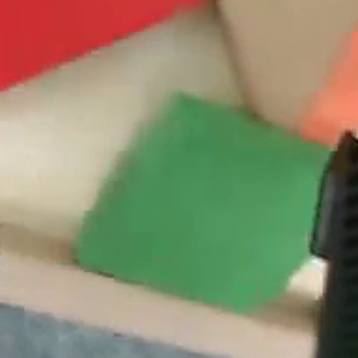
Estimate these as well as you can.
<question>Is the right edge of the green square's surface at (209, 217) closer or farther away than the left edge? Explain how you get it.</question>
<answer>Normal (right, down, forward): [0.22, 0.47, -0.86]
Result: farther away</answer>
